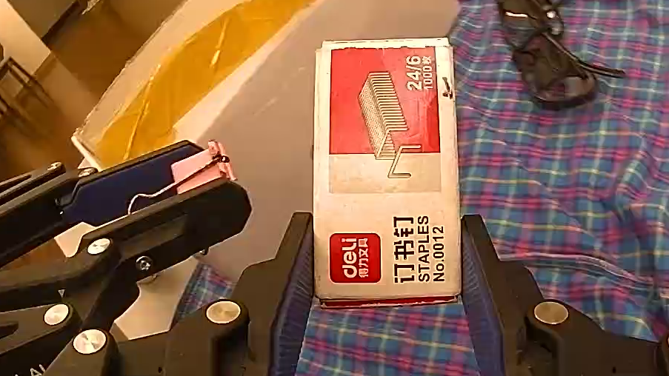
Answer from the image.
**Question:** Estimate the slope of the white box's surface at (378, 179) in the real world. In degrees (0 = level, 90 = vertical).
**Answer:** 38 deg

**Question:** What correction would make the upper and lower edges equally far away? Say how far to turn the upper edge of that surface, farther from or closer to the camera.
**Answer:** turn it 5 deg closer to the camera

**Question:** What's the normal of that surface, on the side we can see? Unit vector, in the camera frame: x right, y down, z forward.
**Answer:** [-0.12, -0.07, -0.99]

